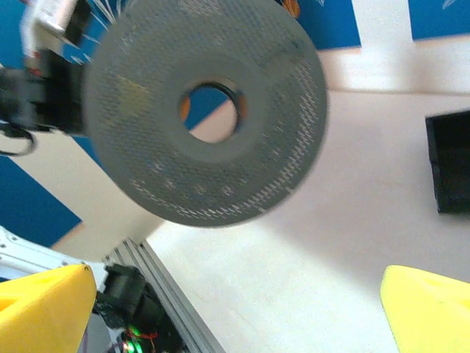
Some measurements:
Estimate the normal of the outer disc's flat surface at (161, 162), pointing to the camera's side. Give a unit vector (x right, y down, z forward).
x=0.12, y=0.14, z=-0.98
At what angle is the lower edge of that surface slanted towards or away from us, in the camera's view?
6° away
